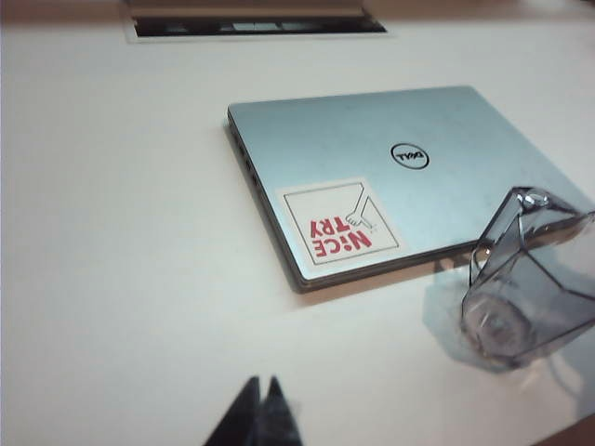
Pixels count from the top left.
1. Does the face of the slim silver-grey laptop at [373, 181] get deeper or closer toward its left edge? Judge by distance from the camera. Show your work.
Normal (right, down, forward): [0.15, -0.65, -0.74]
Result: closer
